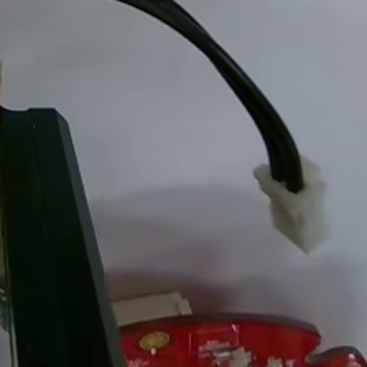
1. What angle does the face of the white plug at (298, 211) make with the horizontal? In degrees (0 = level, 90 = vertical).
2°
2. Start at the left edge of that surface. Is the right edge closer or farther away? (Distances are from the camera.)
farther away
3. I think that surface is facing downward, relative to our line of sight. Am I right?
yes
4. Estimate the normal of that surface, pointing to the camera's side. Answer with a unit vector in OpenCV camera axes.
[0.33, 0.69, -0.65]
